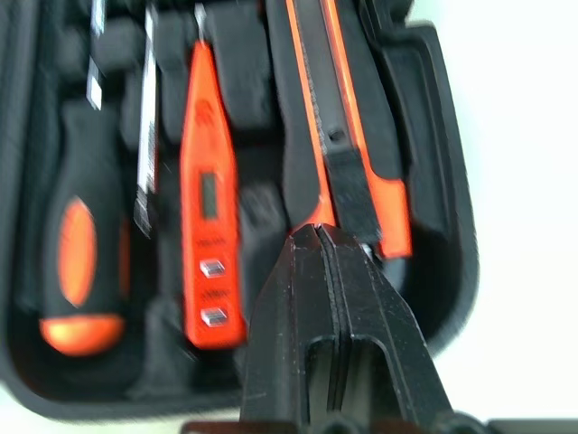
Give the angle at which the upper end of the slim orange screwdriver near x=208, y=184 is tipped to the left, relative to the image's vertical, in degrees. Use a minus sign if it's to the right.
2

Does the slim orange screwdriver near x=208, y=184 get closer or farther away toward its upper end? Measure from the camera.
Farther away

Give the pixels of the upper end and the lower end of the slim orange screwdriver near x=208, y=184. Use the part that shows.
x=203, y=5 and x=215, y=348

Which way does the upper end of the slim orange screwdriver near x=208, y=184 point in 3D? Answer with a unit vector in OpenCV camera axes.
(-0.10, -0.95, 0.31)

